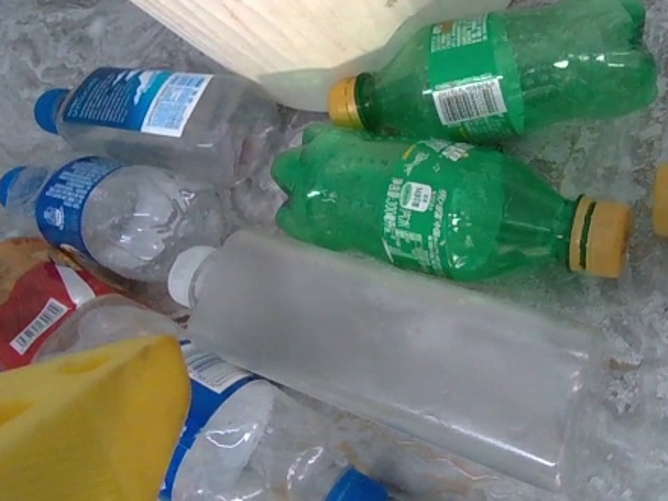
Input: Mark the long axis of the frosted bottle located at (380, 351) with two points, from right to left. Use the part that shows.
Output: (588, 427) and (170, 271)
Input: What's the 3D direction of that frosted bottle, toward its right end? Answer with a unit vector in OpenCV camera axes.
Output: x=0.80, y=0.26, z=-0.54
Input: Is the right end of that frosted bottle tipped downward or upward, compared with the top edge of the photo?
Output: Down
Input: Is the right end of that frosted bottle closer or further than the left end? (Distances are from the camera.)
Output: Closer
